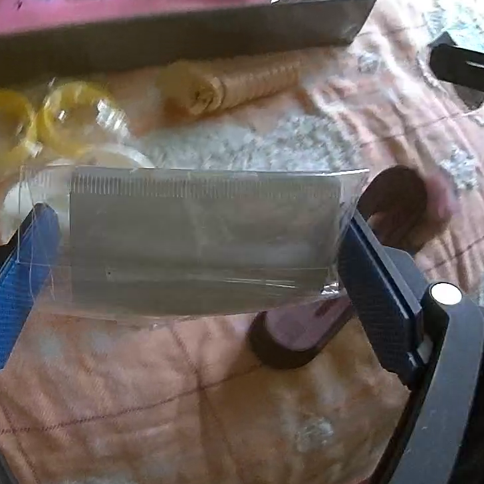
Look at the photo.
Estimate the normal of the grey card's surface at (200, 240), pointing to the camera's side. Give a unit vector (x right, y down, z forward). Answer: [0.25, 0.23, -0.94]
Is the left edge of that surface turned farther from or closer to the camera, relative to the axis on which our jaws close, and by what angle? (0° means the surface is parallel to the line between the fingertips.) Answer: 6° closer
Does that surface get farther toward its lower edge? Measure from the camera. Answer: yep
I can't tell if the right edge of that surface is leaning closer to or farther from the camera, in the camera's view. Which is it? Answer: farther
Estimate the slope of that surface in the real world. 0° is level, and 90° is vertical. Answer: 31°
